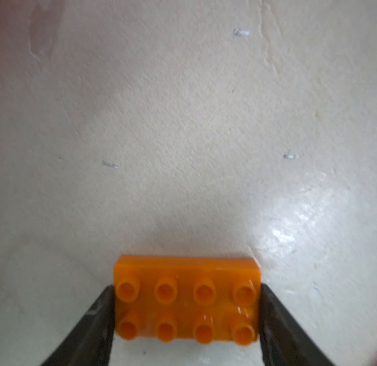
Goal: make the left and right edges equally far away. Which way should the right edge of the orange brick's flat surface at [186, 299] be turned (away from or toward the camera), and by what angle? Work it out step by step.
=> Normal (right, down, forward): (0.00, 0.02, -1.00)
Result: Turn it away from the camera by 1°
